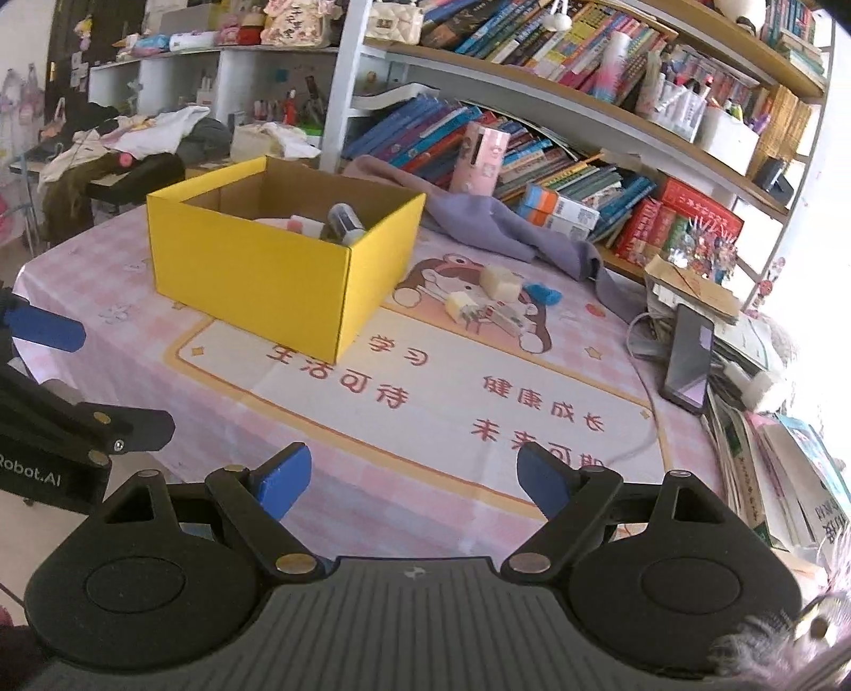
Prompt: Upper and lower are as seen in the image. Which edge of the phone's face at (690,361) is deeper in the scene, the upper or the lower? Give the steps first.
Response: Normal (right, down, forward): (-0.02, -0.45, -0.89)
Result: Upper.

